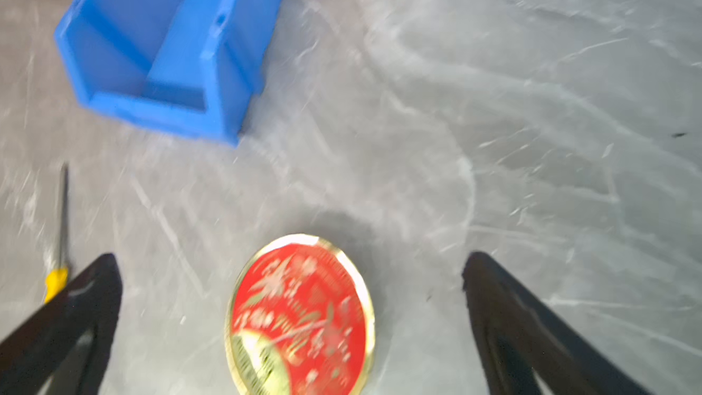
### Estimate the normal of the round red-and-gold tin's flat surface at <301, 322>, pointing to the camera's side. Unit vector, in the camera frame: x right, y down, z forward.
x=-0.07, y=-0.19, z=-0.98

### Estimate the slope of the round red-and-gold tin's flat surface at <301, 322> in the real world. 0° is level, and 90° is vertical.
0 degrees

